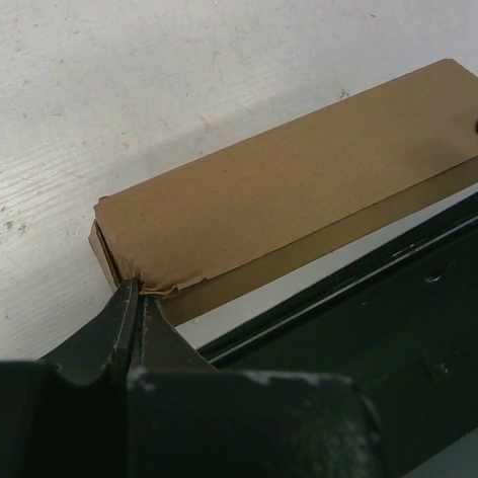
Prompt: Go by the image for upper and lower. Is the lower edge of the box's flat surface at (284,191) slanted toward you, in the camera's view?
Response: yes

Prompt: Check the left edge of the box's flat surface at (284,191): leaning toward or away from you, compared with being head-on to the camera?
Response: toward me

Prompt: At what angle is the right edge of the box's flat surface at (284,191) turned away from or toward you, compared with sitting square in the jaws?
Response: 1 degree away from me

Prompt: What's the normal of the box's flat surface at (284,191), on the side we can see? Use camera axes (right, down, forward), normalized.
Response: (0.20, -0.43, -0.88)

